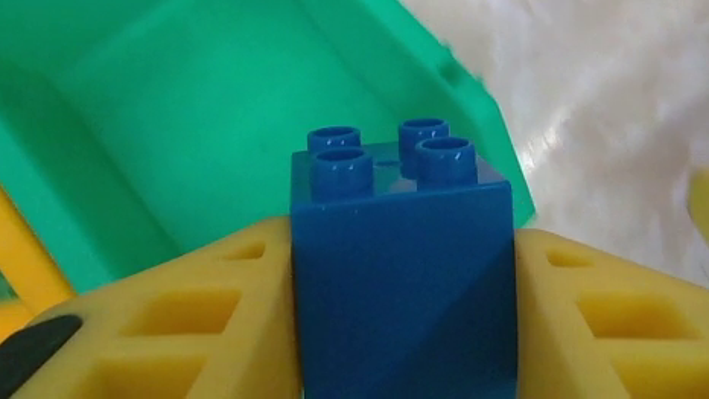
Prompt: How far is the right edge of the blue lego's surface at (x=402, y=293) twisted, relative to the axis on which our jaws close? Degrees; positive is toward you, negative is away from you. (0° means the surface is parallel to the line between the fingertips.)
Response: -7

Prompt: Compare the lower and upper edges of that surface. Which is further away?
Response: The lower edge.

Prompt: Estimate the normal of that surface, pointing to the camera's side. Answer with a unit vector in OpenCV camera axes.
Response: (0.05, 0.29, -0.96)

